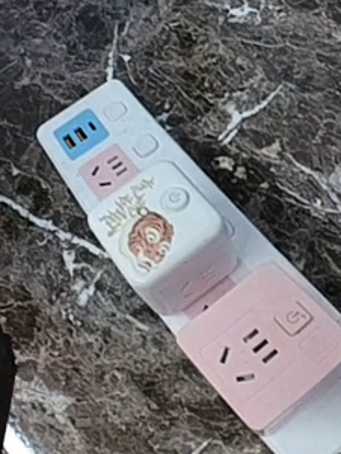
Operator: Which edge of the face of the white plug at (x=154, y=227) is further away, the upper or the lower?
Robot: the upper edge
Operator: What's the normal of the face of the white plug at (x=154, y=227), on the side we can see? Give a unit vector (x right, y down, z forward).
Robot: (-0.22, -0.42, -0.88)
